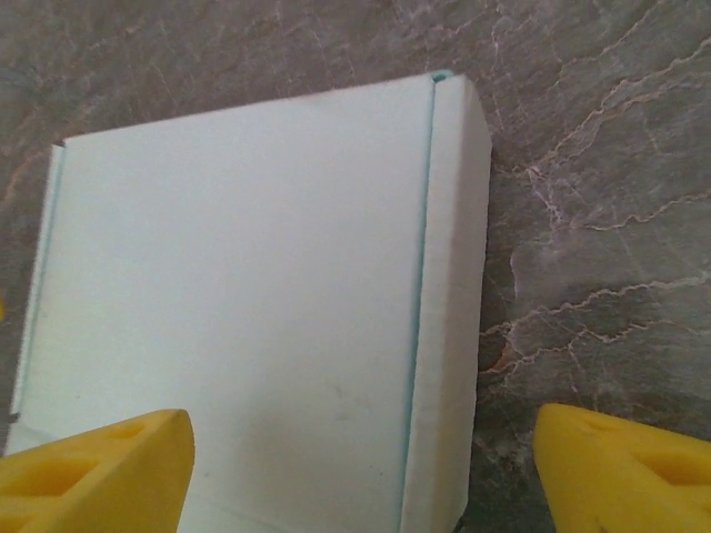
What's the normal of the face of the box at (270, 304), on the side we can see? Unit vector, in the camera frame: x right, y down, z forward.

x=-0.44, y=-0.10, z=-0.89

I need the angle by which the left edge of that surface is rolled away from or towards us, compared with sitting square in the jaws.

Away from us by 26°.

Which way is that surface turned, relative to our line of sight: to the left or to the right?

To the left.

